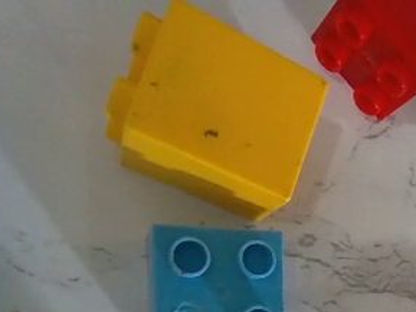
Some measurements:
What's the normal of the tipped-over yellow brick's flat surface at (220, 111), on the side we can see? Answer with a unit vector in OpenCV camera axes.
x=0.16, y=-0.26, z=-0.95

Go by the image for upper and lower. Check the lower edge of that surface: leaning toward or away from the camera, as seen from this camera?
Toward the camera

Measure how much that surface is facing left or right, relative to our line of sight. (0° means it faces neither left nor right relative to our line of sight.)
11° right

